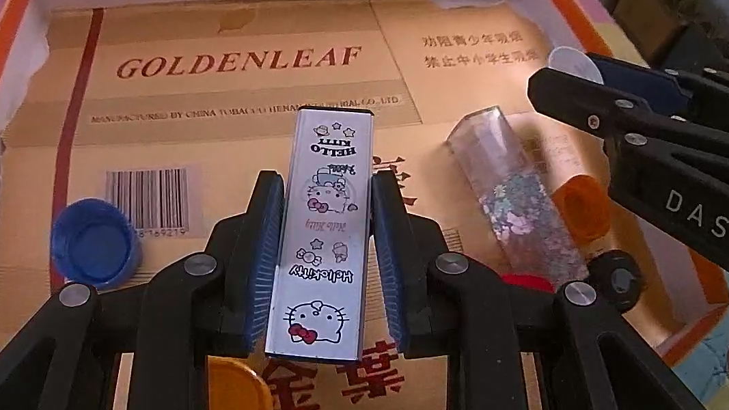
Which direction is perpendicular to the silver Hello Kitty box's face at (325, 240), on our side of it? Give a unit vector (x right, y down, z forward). (0.08, -0.36, -0.93)
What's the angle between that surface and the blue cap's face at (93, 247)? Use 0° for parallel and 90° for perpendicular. 21°
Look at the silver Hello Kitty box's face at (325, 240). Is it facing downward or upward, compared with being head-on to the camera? upward
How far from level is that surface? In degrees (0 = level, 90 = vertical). 8°
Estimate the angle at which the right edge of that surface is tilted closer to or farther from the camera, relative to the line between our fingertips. 0°
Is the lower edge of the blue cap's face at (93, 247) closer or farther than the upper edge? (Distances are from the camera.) closer
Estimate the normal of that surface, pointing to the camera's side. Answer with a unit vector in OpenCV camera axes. (0.44, -0.32, -0.84)
